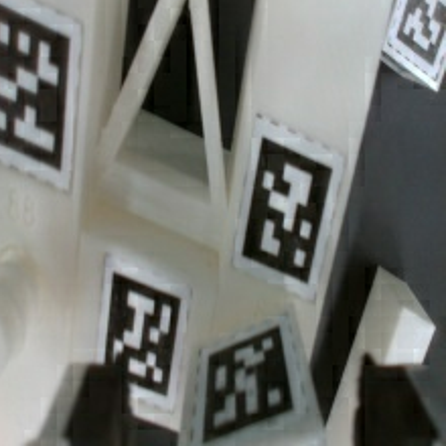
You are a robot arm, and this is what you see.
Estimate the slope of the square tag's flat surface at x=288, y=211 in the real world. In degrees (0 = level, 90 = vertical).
3 degrees

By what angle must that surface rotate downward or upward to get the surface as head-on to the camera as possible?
turn it 18 degrees upward

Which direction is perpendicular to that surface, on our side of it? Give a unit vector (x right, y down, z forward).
[0.00, 0.32, -0.95]

